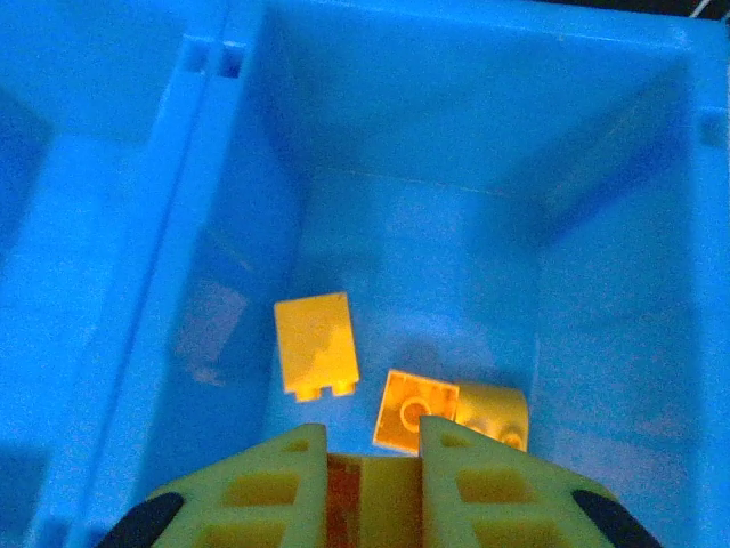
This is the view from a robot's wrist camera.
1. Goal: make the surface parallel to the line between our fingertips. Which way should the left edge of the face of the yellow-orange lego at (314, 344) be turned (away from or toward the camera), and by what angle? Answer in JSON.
{"turn": "away", "degrees": 2}
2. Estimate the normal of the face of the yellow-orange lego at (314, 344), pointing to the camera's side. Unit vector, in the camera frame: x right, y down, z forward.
(0.03, -0.22, -0.98)
